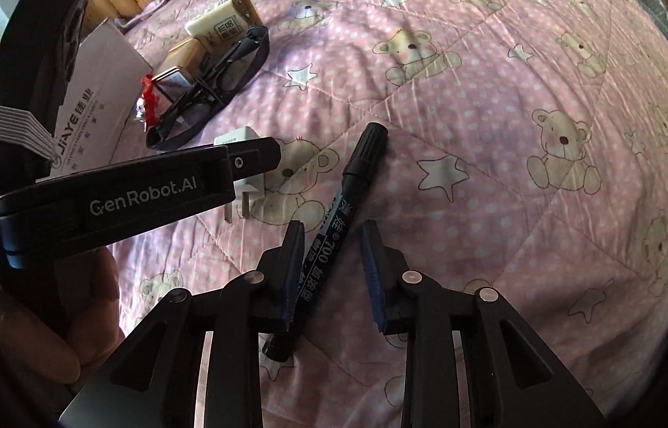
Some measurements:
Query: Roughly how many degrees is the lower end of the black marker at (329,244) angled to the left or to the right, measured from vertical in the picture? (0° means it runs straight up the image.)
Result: 23 degrees left
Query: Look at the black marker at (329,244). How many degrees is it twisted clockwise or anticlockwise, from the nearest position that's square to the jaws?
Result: 27 degrees clockwise
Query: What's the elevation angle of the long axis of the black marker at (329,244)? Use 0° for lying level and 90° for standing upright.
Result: 0 degrees
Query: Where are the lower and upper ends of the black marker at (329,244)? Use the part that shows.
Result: (277,361) and (377,123)
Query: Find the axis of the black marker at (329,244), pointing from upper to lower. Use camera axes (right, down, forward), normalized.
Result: x=-0.37, y=0.91, z=-0.16
